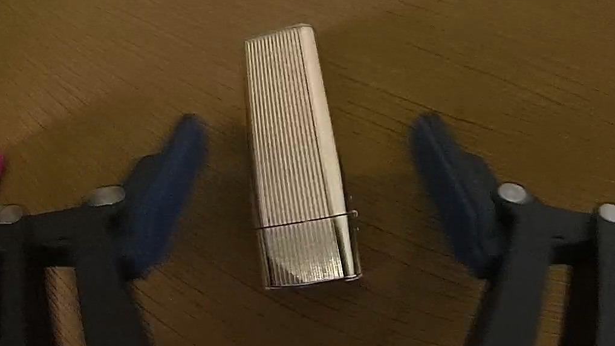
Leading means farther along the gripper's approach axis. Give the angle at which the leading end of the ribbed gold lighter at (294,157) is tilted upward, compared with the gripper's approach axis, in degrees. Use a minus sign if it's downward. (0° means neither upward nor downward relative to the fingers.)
38
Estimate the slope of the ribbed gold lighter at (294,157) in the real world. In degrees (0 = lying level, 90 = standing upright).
1°.
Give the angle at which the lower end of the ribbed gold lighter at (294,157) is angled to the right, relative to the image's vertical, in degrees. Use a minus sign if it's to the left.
7
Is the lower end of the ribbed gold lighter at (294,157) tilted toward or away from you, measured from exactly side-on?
Toward me.
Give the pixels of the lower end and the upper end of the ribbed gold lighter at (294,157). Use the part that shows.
(311,286) and (279,27)
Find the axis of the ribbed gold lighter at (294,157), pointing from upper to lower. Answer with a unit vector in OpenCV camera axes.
[0.13, 0.96, -0.24]
